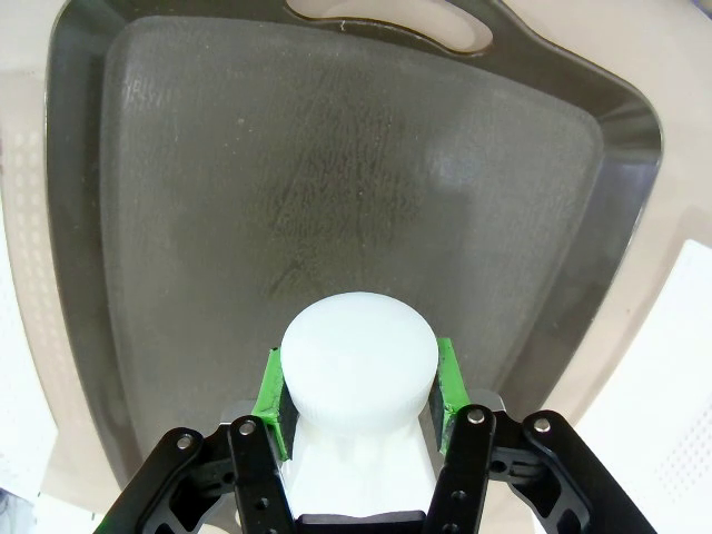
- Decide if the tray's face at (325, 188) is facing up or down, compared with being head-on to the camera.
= Down.
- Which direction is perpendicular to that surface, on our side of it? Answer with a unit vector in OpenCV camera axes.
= (0.05, 0.47, -0.88)
